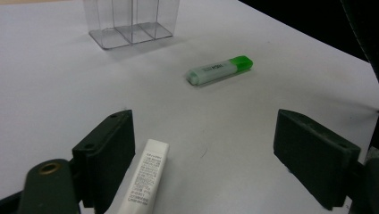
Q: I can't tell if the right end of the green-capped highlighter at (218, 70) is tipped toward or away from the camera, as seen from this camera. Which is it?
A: away
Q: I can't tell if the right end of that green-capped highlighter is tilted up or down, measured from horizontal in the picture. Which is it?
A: up
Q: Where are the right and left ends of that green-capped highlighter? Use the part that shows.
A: (252, 61) and (186, 79)
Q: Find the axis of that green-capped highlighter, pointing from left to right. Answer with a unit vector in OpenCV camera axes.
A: x=0.79, y=-0.30, z=0.54
